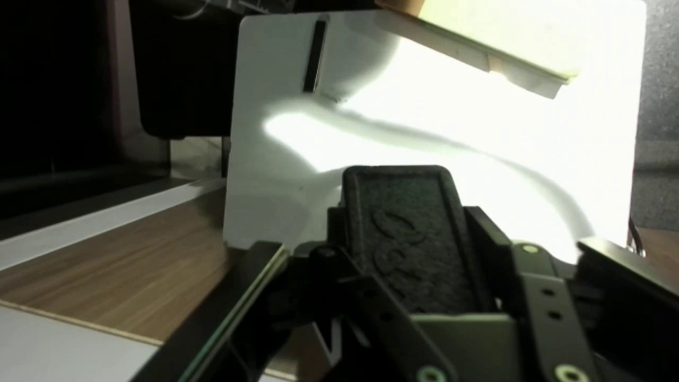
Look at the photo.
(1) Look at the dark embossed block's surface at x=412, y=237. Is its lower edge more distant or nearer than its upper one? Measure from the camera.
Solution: nearer
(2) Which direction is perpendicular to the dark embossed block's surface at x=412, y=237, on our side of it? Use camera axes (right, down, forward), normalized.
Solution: [0.05, -0.66, -0.75]
